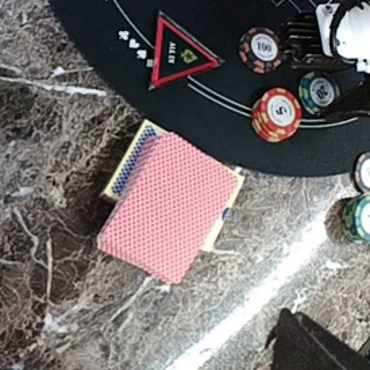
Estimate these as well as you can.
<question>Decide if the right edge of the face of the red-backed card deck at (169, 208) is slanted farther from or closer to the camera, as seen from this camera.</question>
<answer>Farther</answer>
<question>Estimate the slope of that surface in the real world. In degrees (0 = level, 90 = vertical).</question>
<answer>3 deg</answer>
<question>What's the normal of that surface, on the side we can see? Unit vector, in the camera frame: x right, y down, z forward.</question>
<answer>x=0.27, y=-0.11, z=-0.96</answer>
